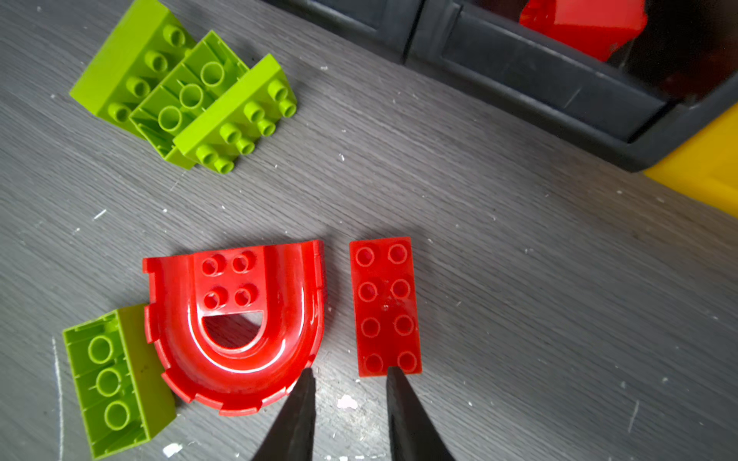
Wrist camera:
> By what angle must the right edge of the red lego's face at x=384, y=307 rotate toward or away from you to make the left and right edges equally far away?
Turn it toward me by 6°
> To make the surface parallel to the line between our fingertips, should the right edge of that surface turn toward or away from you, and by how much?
0°
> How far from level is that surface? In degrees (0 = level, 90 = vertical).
6°
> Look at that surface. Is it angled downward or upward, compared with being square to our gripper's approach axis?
Upward
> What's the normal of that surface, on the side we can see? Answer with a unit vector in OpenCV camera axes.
x=0.04, y=-0.15, z=-0.99
